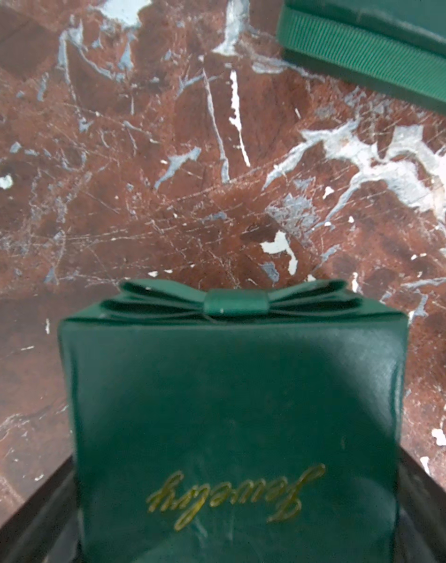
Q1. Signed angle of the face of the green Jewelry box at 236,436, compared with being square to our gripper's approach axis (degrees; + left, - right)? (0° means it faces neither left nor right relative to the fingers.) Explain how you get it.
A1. Normal (right, down, forward): (-0.03, 0.13, -0.99)
Fingers: (0.07, -0.45, 0.89)
Result: -3

